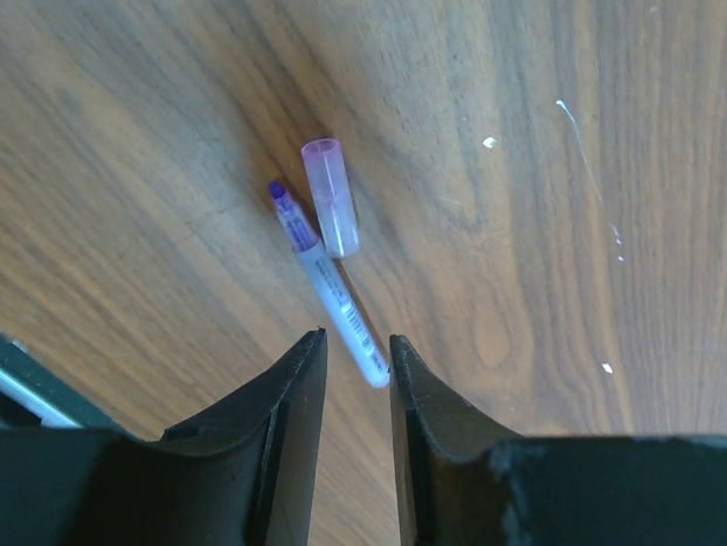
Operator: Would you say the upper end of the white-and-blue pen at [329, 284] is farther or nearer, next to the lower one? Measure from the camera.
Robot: Nearer
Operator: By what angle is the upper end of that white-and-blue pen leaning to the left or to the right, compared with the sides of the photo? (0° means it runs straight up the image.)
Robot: To the left by 28°
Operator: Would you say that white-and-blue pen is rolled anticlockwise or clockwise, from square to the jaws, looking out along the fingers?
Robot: Anticlockwise
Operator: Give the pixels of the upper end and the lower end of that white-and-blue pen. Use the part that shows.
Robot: [274, 181] and [383, 386]
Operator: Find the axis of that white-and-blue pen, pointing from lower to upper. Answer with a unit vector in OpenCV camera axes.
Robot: (-0.35, -0.75, -0.56)
